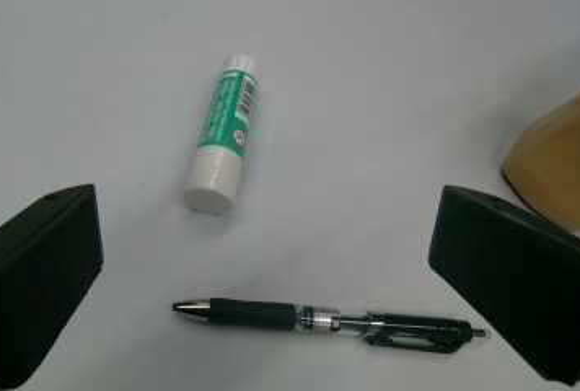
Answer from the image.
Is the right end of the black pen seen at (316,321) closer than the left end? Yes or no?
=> No.
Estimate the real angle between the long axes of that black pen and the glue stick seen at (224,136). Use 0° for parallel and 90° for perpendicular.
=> 86 degrees.
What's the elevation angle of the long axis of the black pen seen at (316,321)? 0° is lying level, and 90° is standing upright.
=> 1 degree.
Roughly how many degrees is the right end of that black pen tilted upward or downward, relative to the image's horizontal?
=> Downward by 6 degrees.
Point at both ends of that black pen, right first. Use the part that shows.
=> (488,340) and (173,304)
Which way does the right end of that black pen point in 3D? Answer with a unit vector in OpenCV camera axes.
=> [0.96, 0.15, 0.23]
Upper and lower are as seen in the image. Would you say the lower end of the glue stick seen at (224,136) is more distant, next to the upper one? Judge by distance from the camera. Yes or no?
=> No.
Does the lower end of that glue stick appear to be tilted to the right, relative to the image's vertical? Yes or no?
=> No.
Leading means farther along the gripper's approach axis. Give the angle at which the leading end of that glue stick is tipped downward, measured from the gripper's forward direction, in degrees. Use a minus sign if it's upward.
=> -44
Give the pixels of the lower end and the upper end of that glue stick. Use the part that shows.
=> (206,213) and (243,55)
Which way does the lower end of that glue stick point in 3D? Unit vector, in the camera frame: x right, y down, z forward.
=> [-0.09, 0.87, -0.48]
